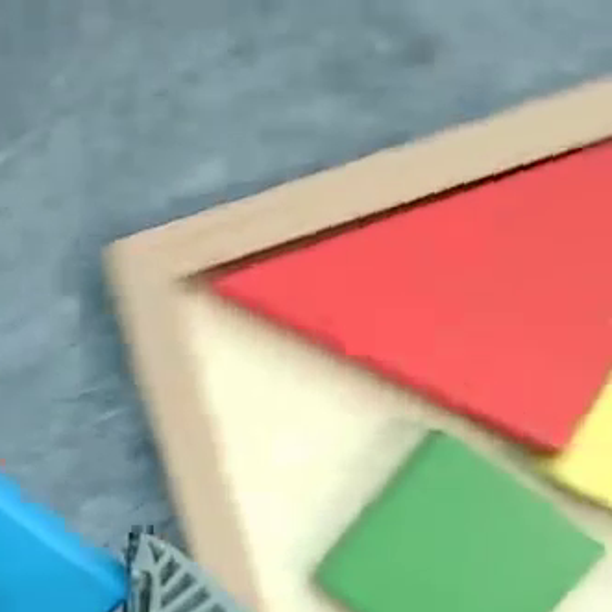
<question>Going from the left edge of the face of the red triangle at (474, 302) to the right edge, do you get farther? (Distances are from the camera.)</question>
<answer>yep</answer>
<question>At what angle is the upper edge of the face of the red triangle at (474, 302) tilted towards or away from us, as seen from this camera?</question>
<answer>away from us by 3°</answer>
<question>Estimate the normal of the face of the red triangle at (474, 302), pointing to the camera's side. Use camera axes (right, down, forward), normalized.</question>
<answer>(0.20, -0.05, -0.98)</answer>
